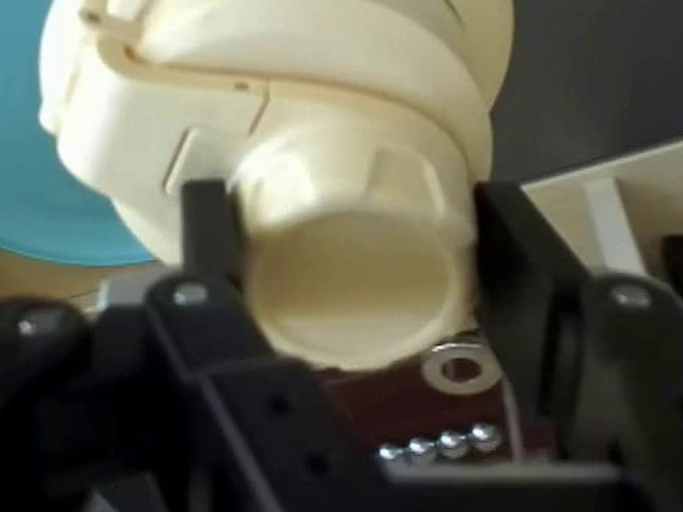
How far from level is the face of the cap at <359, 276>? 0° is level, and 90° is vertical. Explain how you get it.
Normal (right, down, forward): (0.10, 0.65, -0.76)
Up: (-0.03, 0.68, -0.73)
Result: 8°
